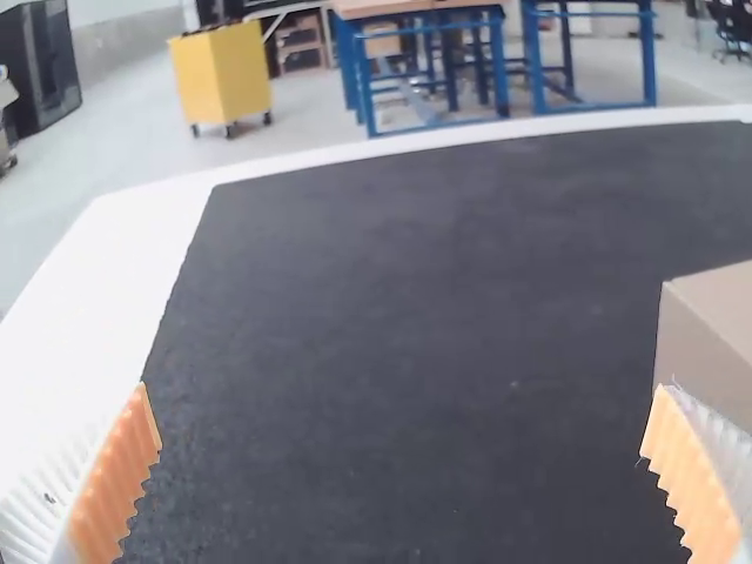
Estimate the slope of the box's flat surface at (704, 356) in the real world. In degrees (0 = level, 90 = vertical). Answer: 89 degrees
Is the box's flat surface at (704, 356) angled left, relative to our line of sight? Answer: Yes
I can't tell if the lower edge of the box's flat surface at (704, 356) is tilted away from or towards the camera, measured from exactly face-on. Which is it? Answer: Away from the camera
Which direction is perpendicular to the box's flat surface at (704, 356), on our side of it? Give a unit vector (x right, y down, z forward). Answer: [-0.98, 0.21, -0.06]
